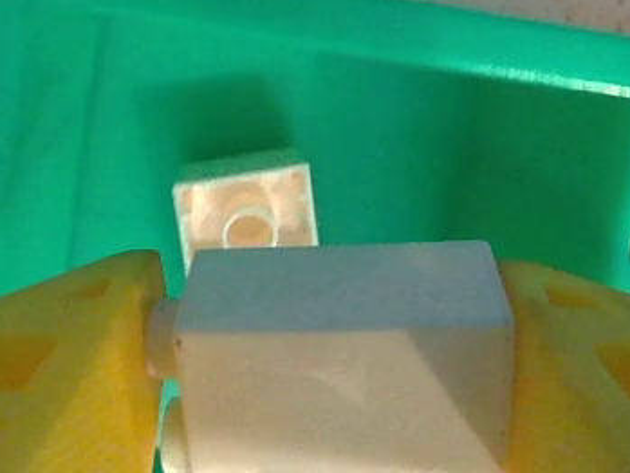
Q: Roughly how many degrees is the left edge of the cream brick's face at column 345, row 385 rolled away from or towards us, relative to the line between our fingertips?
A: towards by 1 deg
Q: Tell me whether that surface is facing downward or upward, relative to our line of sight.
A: down
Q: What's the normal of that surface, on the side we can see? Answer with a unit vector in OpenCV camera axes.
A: [-0.01, 0.55, -0.84]
